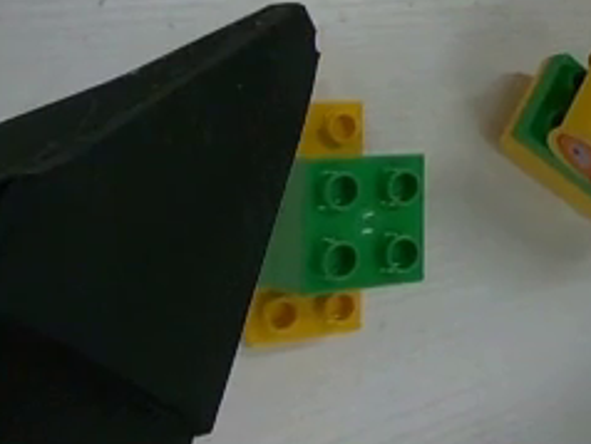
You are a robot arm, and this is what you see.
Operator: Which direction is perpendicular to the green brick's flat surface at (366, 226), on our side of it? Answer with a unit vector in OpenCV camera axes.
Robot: (0.33, 0.11, -0.94)
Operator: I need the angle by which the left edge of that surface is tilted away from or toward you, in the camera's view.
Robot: 23 degrees toward.
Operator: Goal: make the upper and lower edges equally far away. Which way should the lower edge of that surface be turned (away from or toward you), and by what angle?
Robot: Turn it 7 degrees toward me.
